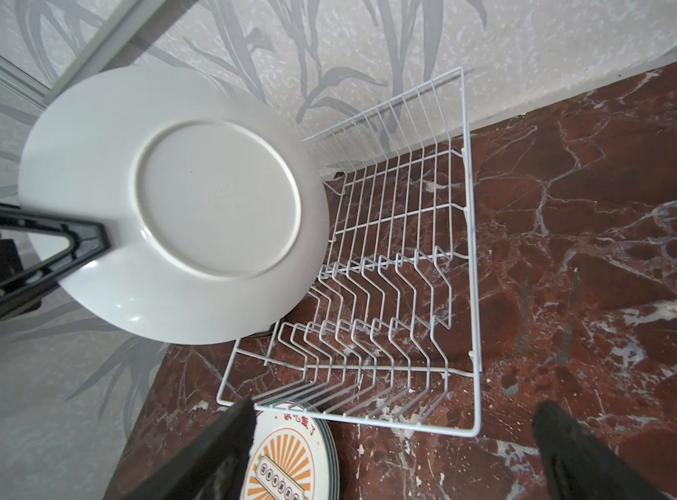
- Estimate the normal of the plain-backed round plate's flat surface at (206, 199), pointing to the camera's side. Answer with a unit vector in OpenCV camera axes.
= (0.45, -0.14, -0.88)
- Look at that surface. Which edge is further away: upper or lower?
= the upper edge
